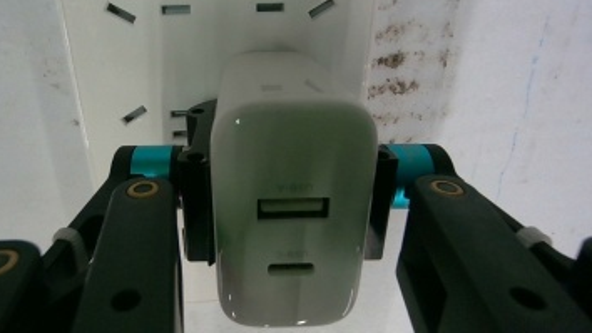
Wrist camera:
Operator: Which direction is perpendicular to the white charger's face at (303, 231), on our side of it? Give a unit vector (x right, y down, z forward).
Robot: (0.17, 0.43, -0.89)
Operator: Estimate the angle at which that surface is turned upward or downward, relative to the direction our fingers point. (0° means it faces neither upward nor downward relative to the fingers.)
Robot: down by 2°
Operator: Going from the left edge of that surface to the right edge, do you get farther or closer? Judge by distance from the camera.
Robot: farther
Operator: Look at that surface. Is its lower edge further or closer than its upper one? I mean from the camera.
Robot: further
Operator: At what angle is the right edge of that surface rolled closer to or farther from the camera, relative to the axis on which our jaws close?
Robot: farther by 1°
